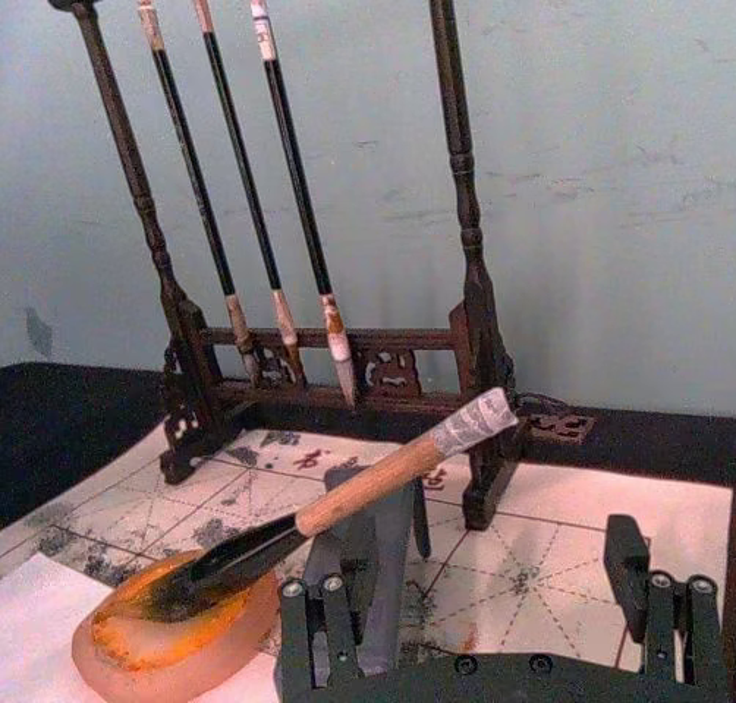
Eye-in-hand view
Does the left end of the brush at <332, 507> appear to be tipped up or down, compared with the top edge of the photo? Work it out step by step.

Ends: left <109, 641>; right <509, 400>
Result: down

